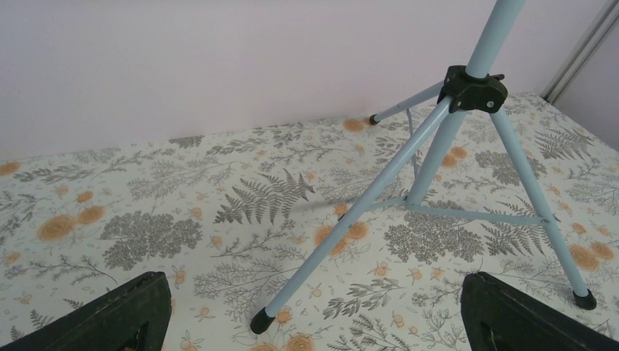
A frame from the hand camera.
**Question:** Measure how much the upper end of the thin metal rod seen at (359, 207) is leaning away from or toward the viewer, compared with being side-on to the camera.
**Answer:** 11 degrees toward

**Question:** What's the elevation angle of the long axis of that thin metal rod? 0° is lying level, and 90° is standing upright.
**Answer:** 45 degrees

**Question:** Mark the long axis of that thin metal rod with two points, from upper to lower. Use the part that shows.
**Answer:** (451, 98) and (267, 314)

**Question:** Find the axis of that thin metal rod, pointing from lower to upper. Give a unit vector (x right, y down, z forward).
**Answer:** (0.61, -0.77, -0.18)

